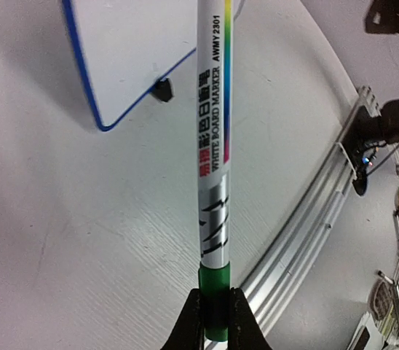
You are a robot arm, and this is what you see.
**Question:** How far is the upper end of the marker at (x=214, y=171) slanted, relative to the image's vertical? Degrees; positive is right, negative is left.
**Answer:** 0

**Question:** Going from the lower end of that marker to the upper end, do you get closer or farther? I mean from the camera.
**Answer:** closer

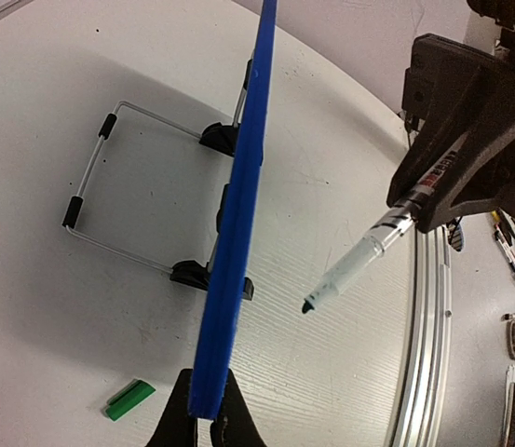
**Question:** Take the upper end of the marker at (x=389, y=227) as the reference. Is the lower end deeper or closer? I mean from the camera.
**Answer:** closer

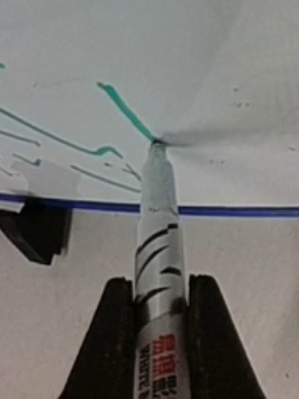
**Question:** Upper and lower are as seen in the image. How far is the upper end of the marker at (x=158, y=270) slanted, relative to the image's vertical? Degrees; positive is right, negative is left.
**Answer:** -1

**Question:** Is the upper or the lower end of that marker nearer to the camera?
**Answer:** the lower end

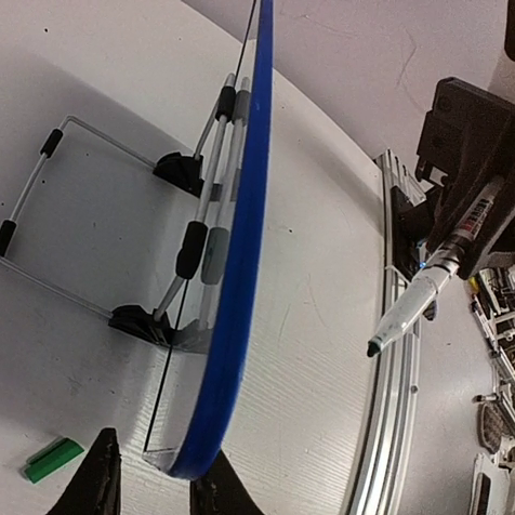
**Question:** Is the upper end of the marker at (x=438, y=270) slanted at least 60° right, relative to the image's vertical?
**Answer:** no

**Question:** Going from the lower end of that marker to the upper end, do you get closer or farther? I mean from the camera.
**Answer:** farther

